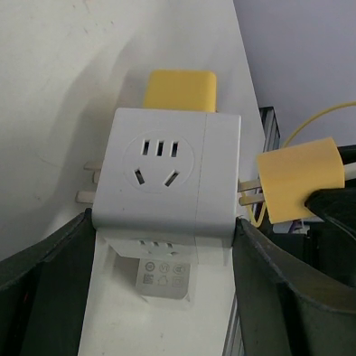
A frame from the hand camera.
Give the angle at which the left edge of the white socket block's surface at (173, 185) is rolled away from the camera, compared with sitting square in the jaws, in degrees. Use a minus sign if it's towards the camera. 3
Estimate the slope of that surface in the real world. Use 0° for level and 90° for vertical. 69°.
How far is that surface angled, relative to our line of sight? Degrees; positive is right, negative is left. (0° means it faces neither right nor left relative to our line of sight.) -4
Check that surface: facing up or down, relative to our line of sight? Up.
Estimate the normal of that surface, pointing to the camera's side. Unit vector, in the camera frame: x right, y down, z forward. [-0.05, -0.46, -0.89]
